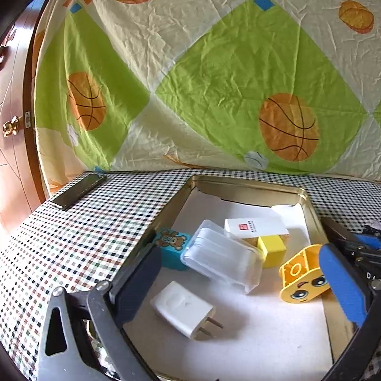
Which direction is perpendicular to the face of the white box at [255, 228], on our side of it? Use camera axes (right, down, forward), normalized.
(-0.05, -0.87, -0.48)
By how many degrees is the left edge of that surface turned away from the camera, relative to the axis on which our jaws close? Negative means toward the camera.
-4
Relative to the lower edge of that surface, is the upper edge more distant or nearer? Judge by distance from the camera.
more distant
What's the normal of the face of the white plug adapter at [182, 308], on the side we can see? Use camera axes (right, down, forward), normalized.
(-0.01, -0.88, -0.48)
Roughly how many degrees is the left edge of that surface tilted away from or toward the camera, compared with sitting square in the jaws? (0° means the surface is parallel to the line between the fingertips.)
6 deg toward
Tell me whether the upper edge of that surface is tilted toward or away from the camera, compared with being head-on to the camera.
away
